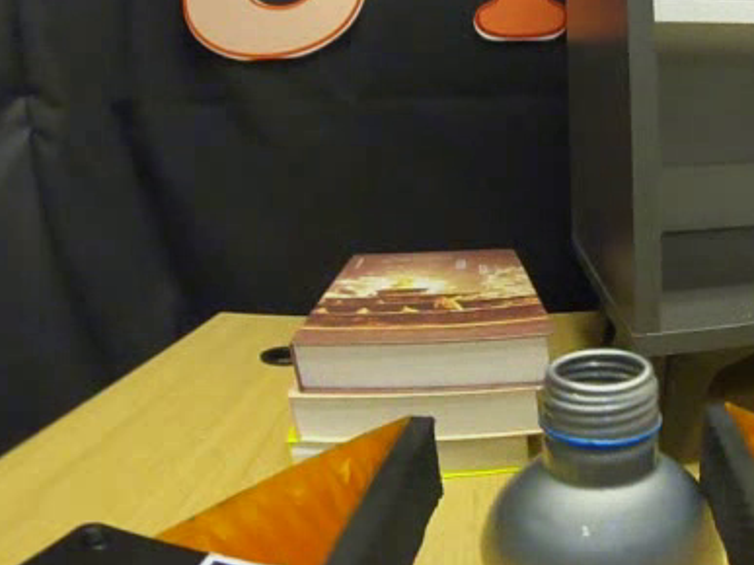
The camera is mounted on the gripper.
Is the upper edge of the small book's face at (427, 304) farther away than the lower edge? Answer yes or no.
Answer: yes
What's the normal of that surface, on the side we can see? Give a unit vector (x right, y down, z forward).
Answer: x=-0.07, y=-0.95, z=-0.31
